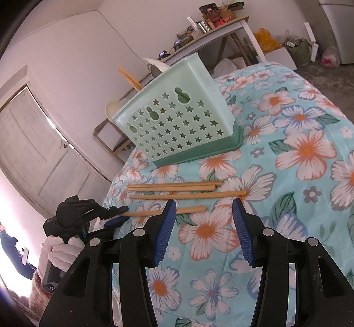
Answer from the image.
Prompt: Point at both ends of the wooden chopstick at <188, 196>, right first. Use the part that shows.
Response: <248, 192> and <129, 197>

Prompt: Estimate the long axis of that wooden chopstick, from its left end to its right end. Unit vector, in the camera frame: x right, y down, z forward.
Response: (0.72, -0.16, -0.68)

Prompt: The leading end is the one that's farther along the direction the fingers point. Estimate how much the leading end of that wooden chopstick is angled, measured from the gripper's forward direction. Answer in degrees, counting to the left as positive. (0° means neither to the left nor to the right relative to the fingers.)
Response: 59

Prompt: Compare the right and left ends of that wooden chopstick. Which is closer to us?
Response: the right end

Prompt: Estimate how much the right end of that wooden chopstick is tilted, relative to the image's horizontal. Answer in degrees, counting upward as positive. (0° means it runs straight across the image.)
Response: 2

